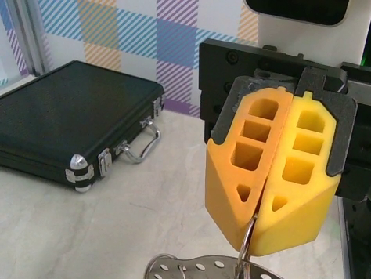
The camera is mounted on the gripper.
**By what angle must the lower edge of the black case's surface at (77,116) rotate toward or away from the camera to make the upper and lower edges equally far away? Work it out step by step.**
Normal (right, down, forward): (0.08, -0.83, -0.55)
Result: turn it away from the camera by 60°

